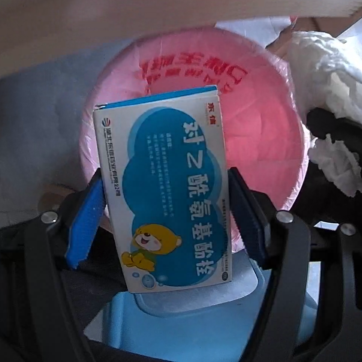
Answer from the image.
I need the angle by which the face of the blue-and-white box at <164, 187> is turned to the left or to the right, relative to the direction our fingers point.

1 degree left

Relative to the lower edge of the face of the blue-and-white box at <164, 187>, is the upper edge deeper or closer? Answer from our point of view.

Closer

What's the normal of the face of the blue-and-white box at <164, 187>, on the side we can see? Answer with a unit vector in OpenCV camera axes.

[0.05, 0.22, -0.97]

